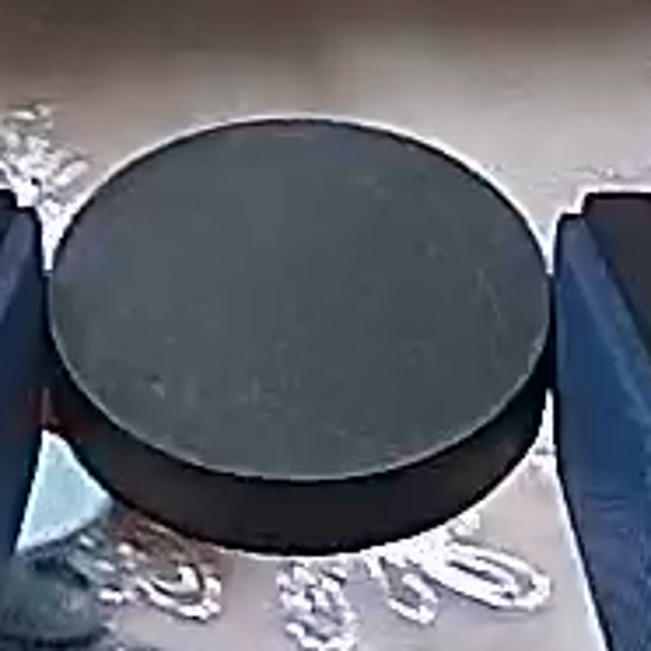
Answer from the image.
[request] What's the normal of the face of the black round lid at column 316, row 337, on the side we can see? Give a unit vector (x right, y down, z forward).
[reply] (0.02, -0.64, -0.77)
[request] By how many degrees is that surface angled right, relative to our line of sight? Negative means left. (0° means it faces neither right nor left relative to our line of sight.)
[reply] 2
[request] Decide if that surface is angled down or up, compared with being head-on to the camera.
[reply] Up.
